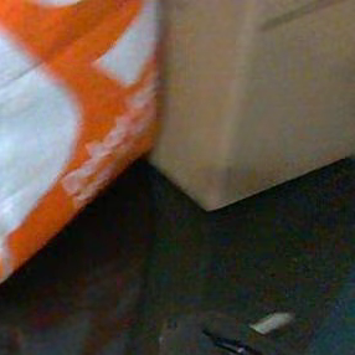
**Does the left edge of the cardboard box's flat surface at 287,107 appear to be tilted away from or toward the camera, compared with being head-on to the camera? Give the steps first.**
Normal (right, down, forward): x=0.49, y=0.59, z=-0.64
Result: Toward

